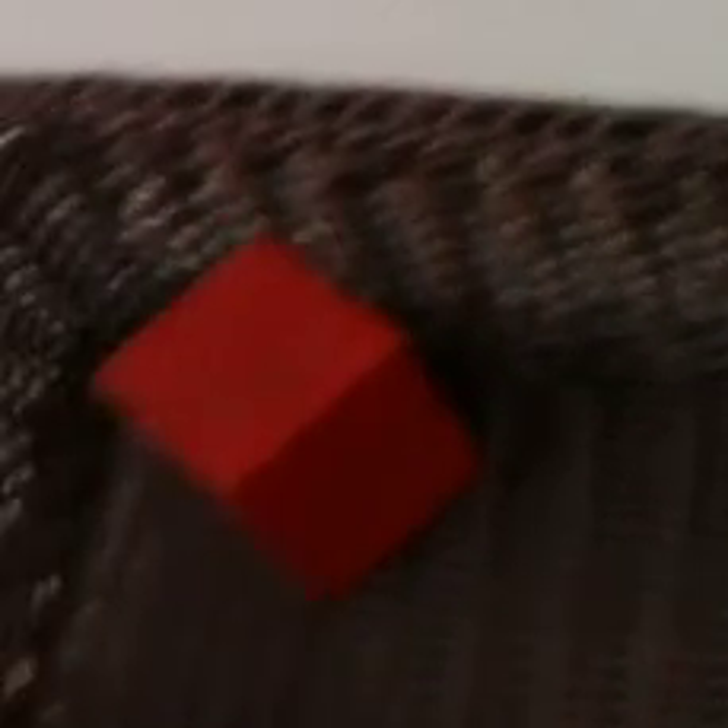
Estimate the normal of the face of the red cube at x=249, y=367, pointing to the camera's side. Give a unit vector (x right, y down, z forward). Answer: (-0.40, -0.53, -0.75)
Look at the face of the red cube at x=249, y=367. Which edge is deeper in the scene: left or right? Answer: left
